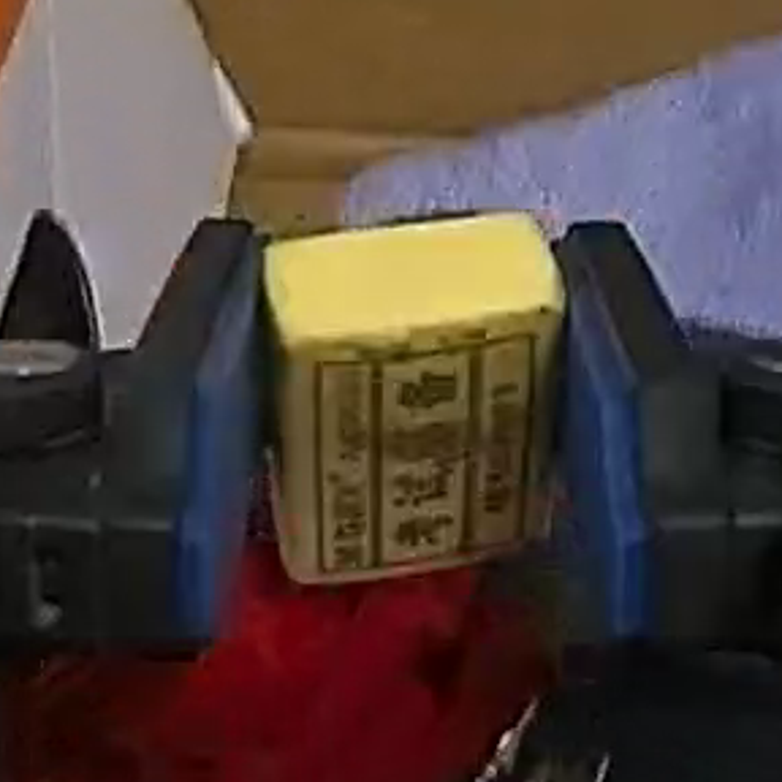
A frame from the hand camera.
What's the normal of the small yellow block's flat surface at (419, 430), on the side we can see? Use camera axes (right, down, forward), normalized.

x=0.11, y=0.61, z=-0.79

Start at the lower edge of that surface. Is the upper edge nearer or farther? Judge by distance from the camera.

Nearer.

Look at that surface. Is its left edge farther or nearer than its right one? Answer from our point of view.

Nearer.

